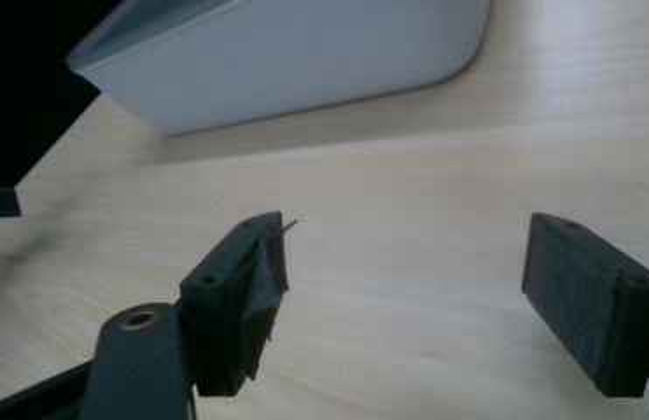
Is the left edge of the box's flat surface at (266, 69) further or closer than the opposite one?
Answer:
further
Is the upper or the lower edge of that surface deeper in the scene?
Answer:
the lower edge
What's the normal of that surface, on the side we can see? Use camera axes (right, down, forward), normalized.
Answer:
(-0.26, 0.86, -0.43)
